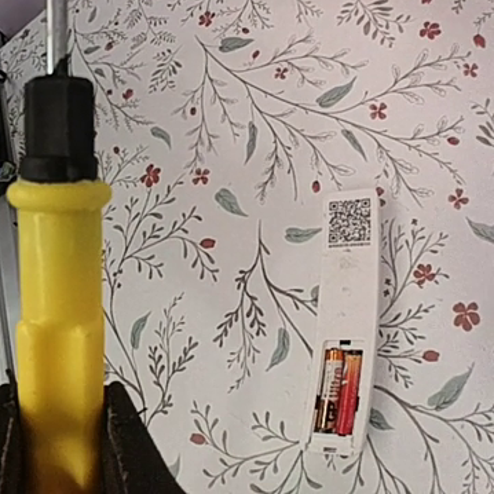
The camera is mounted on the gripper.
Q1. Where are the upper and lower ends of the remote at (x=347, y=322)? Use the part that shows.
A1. (x=351, y=188) and (x=327, y=454)

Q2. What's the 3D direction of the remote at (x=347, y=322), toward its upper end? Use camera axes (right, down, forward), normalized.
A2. x=0.09, y=-0.96, z=0.27

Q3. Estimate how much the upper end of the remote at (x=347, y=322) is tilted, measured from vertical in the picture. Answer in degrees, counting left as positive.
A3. -5

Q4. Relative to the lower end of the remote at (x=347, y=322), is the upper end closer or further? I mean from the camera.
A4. Further

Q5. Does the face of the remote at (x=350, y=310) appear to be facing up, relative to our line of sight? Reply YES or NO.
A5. YES

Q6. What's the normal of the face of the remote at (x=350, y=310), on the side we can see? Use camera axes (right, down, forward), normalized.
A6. x=-0.33, y=-0.29, z=-0.90

